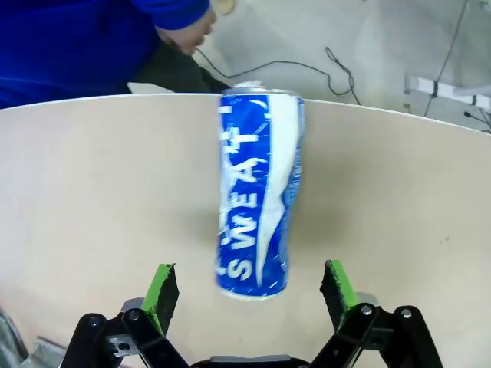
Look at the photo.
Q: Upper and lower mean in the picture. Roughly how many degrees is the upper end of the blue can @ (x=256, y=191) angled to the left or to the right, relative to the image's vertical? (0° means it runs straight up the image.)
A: Right by 4 degrees
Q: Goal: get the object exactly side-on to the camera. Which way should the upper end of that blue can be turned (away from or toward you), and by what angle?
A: Turn it away from me by 17 degrees
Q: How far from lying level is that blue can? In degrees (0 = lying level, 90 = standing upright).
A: 3 degrees
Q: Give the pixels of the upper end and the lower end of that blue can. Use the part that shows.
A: (x=262, y=85) and (x=248, y=298)
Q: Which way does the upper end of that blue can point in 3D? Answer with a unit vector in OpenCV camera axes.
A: x=0.05, y=-0.97, z=-0.22
